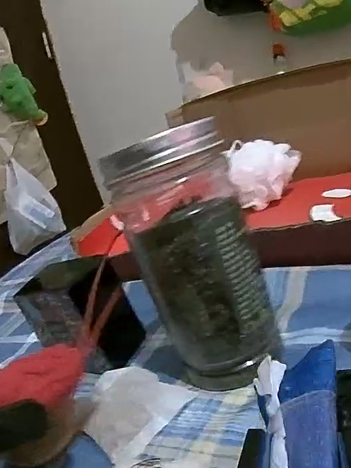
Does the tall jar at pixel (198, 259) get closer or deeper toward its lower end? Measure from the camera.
Deeper.
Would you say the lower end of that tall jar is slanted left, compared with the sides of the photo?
No.
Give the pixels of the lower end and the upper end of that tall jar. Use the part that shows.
(243, 386) and (158, 133)
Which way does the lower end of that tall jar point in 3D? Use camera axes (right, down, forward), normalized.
x=0.32, y=0.91, z=0.24
